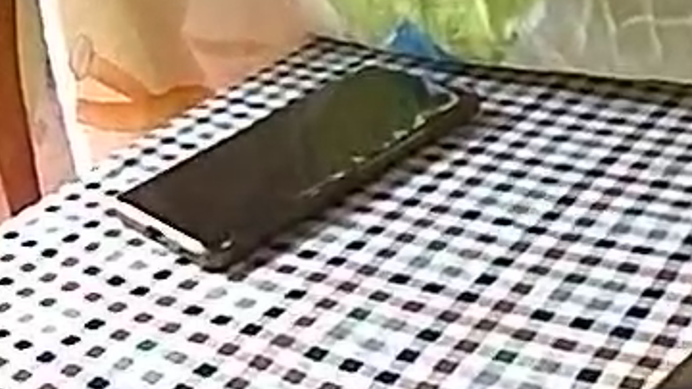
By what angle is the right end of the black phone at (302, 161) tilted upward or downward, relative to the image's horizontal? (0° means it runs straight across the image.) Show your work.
Ends: right (469, 70); left (141, 253)
Result: 29° upward

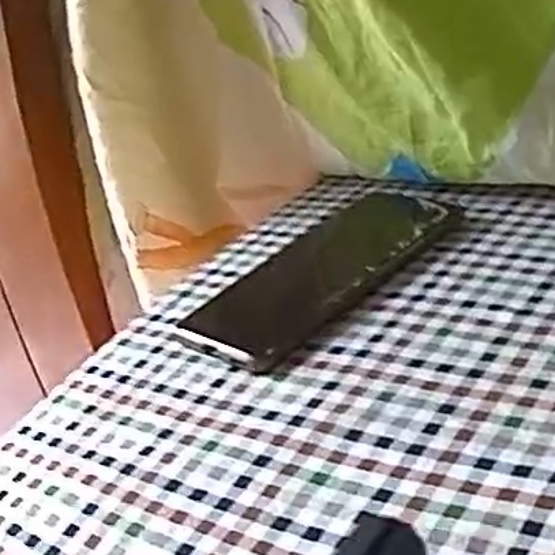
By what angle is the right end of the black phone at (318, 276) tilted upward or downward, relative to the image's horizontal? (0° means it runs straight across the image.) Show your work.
Ends: right (446, 193); left (195, 363)
Result: 34° upward

